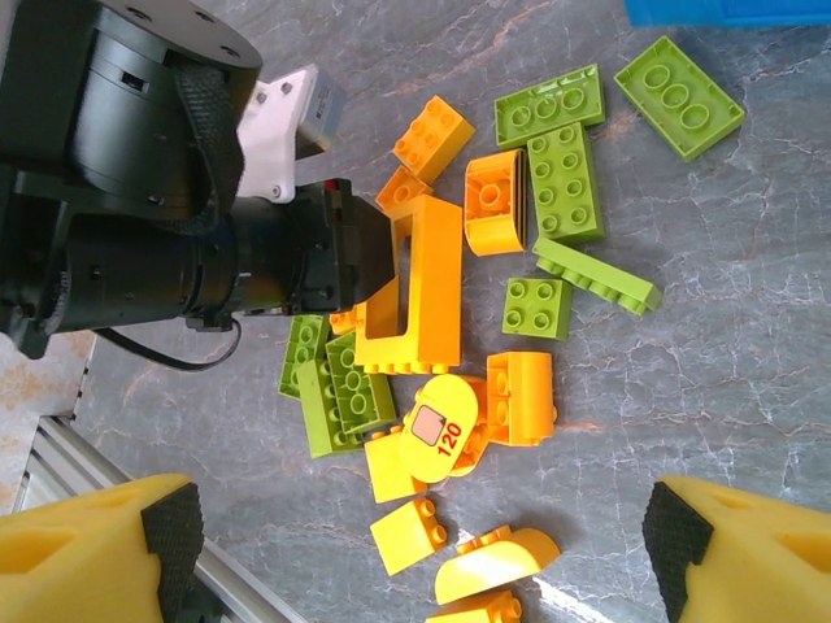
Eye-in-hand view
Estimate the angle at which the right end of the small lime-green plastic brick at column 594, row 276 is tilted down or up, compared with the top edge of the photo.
24° down.
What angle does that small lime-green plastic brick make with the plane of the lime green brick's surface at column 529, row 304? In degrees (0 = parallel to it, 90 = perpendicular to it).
0°.
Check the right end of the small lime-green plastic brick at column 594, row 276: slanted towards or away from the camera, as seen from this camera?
Towards.
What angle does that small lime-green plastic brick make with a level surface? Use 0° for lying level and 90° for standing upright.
0°.
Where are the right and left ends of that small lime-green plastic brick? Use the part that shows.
column 659, row 305 and column 533, row 249
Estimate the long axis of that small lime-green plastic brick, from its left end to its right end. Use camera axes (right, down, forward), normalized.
x=0.70, y=0.43, z=-0.56
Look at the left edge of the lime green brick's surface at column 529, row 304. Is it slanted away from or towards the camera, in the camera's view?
Away.
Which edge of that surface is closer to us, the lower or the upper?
Lower.
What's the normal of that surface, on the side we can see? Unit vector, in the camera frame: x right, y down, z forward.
x=-0.56, y=-0.16, z=-0.82
